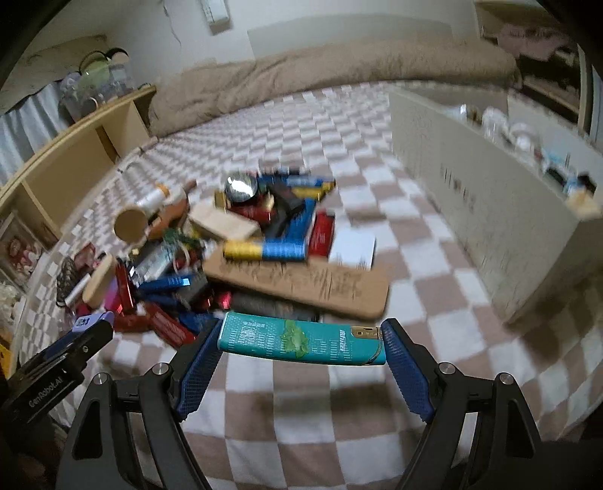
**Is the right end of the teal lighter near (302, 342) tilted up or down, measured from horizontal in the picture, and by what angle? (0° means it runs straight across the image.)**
down by 5 deg

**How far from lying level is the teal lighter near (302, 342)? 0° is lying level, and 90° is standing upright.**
15 deg

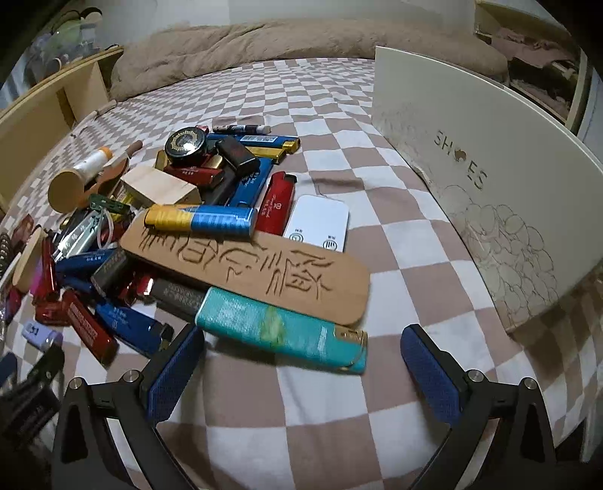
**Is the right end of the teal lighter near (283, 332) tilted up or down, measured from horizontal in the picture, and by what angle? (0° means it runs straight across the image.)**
down by 17 deg

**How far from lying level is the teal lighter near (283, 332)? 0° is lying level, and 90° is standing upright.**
8 deg

